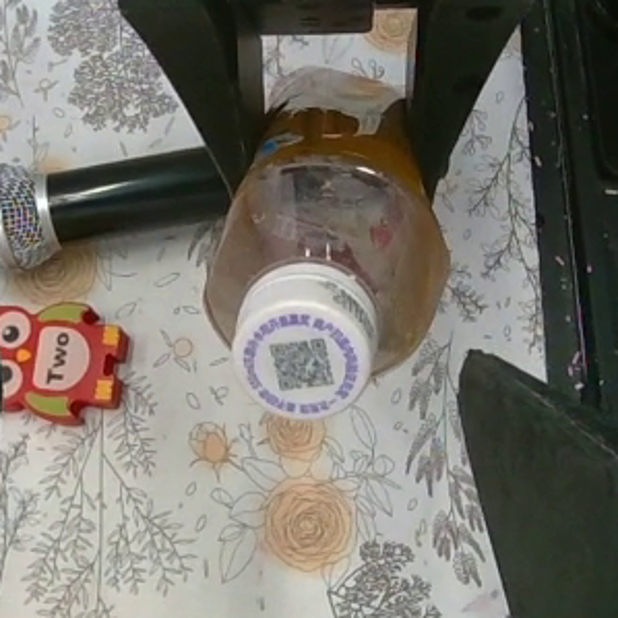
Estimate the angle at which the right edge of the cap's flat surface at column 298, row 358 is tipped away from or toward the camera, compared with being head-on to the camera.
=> toward the camera by 7 deg
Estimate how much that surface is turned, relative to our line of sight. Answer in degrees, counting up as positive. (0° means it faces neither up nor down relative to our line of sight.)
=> -31
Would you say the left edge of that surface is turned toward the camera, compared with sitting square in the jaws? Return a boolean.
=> false
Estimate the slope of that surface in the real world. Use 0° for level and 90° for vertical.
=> 43 deg
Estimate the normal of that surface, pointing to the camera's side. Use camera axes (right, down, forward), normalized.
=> x=-0.09, y=0.45, z=-0.89
